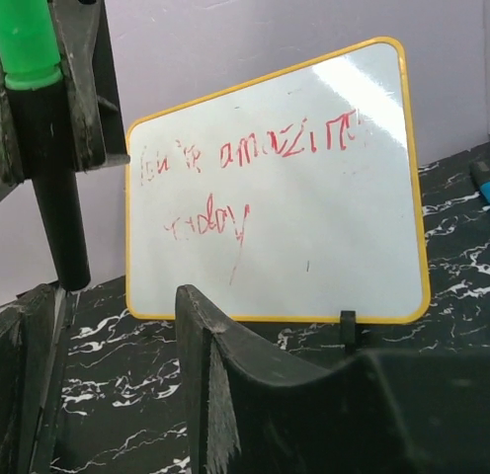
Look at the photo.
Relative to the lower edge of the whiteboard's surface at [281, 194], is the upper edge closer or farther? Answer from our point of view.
farther

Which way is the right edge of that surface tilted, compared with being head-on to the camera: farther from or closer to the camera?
closer to the camera

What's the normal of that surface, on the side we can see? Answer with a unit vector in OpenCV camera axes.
(-0.42, -0.11, -0.90)

